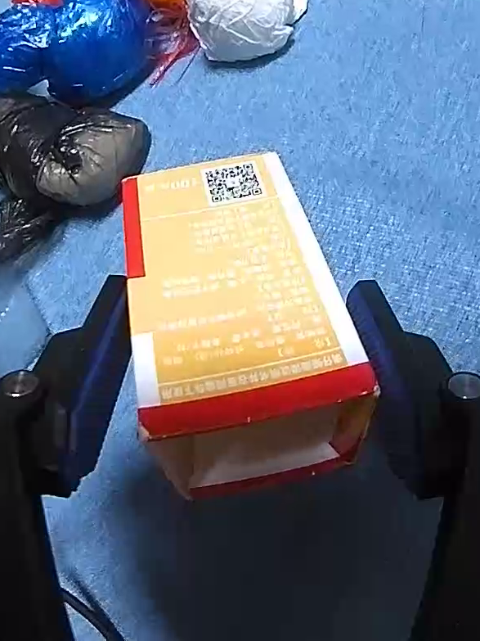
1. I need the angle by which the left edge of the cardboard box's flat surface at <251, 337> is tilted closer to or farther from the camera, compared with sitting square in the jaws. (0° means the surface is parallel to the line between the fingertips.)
1 degree farther
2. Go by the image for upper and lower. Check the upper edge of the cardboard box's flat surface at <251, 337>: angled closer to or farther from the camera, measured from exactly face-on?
farther
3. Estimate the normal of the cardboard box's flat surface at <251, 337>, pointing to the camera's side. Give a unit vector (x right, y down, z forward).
(-0.02, -0.60, -0.80)
